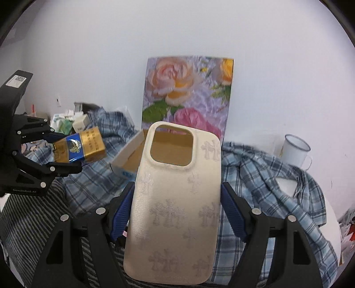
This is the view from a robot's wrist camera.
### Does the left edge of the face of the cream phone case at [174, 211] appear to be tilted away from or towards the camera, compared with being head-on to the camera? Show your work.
Normal (right, down, forward): (0.17, -0.51, -0.84)
Result: Towards the camera

